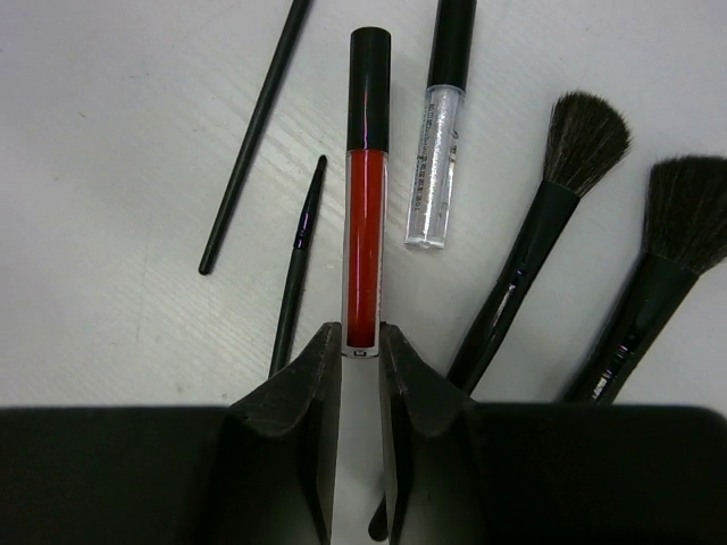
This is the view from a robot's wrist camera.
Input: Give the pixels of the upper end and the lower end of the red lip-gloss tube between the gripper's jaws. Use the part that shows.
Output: (369, 27) and (361, 357)
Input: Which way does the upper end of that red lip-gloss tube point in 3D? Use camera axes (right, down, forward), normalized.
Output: [0.03, -0.99, -0.16]
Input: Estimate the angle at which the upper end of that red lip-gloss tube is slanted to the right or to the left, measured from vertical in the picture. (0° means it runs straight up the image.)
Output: right by 2 degrees
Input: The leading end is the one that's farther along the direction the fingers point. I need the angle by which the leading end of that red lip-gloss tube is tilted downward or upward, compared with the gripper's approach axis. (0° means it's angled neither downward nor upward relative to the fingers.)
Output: up by 50 degrees
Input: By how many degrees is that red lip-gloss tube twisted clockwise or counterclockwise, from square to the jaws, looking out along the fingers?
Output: CW by 3 degrees
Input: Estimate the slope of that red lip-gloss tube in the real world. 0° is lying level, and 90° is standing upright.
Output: 10 degrees
